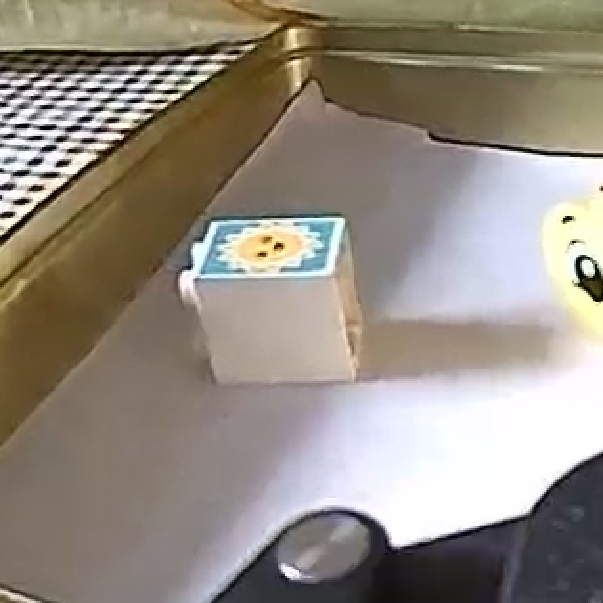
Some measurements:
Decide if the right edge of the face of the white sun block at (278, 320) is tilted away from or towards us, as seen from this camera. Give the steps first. Normal (right, down, forward): x=-0.12, y=0.48, z=-0.87
Result: Towards.
